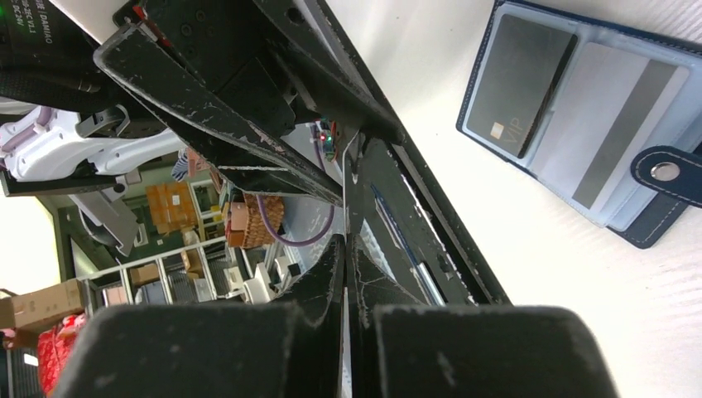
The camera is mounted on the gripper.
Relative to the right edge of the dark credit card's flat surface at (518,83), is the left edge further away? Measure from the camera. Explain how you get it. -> Normal (right, down, forward): [-0.83, 0.28, -0.48]
Result: yes
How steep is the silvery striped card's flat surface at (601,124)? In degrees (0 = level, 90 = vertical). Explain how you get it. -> Normal (right, down, forward): [-0.90, 0.18, -0.40]
Up: [-0.86, 0.24, -0.45]
Result: 5 degrees
